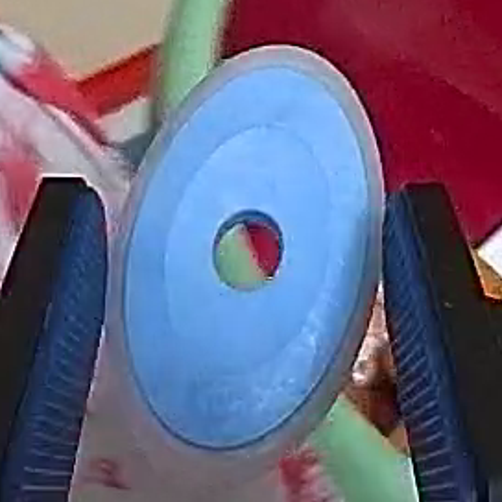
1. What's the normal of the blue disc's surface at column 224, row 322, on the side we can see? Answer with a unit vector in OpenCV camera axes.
x=-0.13, y=-0.32, z=-0.94
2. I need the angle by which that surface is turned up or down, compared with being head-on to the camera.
up by 16°
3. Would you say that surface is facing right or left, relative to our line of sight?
left
